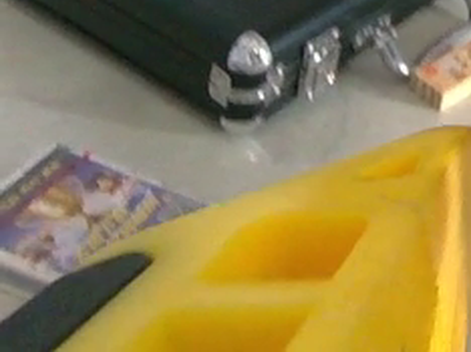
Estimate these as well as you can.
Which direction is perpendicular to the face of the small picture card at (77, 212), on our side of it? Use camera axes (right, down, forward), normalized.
[0.03, -0.67, -0.74]
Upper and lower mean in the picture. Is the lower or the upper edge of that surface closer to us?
The lower edge.
